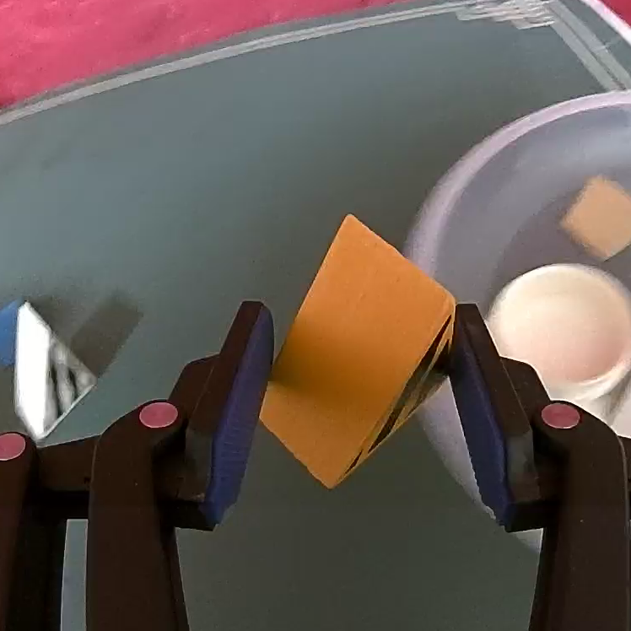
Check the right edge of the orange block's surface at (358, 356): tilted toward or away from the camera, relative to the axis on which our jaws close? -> toward the camera
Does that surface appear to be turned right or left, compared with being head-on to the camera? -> left
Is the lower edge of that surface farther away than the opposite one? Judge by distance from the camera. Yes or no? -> yes
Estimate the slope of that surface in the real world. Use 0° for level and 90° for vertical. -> 49 degrees
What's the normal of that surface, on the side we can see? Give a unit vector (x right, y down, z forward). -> [-0.59, 0.19, -0.79]
